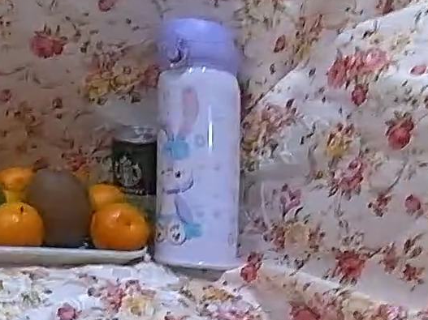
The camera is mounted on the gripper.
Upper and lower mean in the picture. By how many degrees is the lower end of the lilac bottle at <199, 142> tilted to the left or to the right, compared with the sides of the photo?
1 degree right.

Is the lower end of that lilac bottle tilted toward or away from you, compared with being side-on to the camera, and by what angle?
8 degrees toward.

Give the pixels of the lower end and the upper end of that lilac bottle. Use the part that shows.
<196, 270> and <193, 15>

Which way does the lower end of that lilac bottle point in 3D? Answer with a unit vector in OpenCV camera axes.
(-0.03, 0.99, -0.11)

